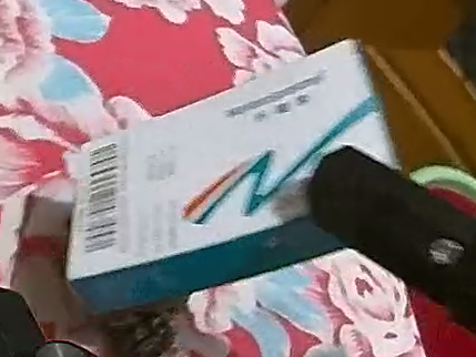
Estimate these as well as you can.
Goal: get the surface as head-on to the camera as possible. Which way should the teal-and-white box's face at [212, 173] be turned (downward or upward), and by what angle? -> turn it downward by 36 degrees
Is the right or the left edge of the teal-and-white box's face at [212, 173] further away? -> the left edge
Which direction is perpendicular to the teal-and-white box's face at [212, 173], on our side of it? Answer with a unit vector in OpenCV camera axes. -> [-0.24, -0.55, -0.80]
